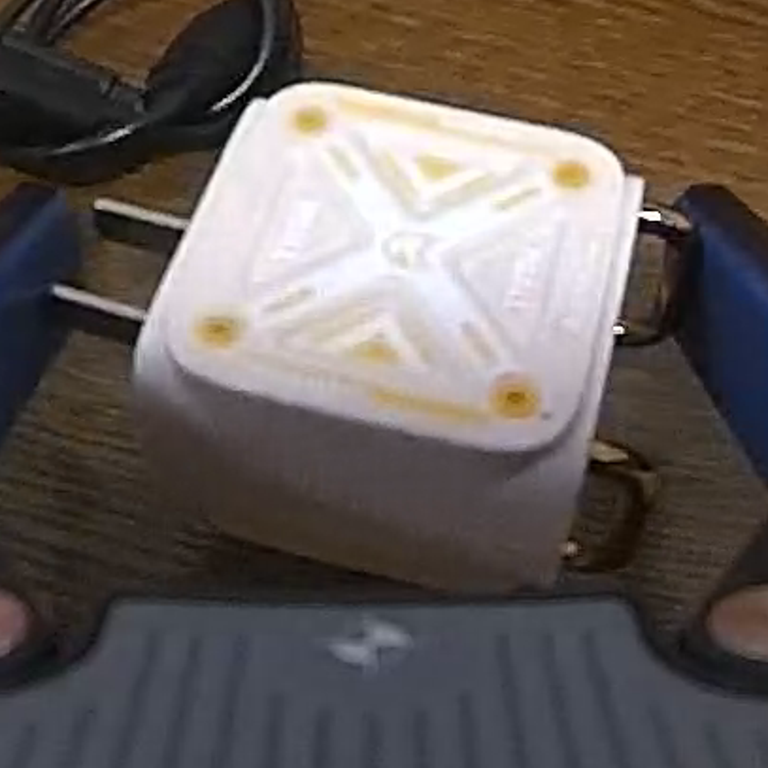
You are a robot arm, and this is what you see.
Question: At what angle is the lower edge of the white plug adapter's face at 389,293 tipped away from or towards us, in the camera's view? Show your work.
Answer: Normal (right, down, forward): [0.01, -0.54, -0.84]
Result: towards by 36 degrees

